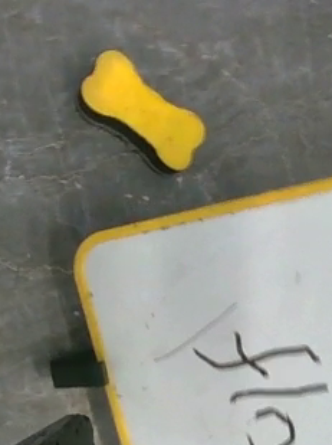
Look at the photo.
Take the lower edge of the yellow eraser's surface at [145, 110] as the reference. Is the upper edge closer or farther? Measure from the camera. Farther.
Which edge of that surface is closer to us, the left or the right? Left.
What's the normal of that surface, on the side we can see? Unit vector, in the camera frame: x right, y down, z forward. [0.38, -0.09, -0.92]
